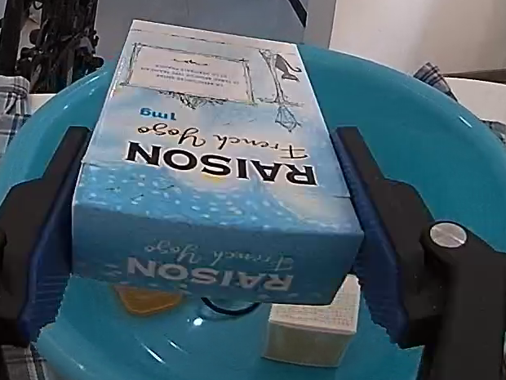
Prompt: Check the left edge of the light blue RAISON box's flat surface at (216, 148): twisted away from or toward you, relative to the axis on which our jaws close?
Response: toward me

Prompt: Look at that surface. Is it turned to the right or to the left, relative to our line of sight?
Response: to the right

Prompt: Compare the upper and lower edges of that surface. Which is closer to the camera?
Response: the lower edge

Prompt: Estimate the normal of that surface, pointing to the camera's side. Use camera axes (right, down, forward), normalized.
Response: [0.21, -0.73, -0.65]

